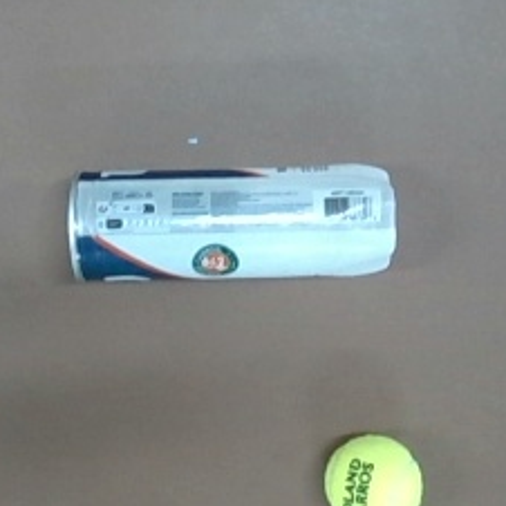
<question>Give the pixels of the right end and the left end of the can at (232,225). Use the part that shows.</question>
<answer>(395,222) and (68,228)</answer>
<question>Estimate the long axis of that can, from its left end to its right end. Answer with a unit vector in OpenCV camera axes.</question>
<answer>(1.00, -0.02, 0.04)</answer>
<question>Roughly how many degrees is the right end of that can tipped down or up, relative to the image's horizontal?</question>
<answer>1° up</answer>
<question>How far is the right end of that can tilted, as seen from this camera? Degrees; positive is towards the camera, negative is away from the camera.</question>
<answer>-1</answer>
